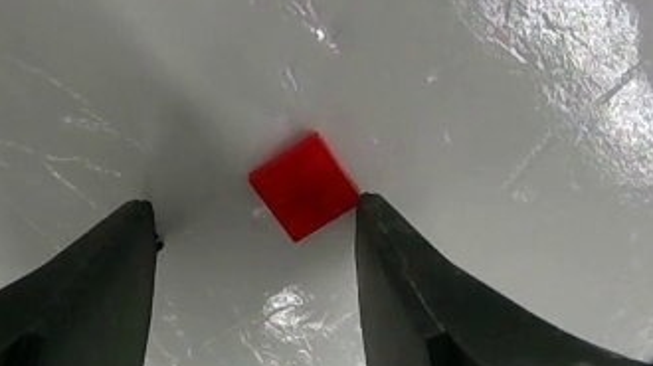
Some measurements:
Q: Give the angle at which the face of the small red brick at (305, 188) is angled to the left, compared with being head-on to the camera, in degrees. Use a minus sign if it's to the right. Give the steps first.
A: Normal (right, down, forward): x=0.15, y=0.37, z=-0.92
Result: -8
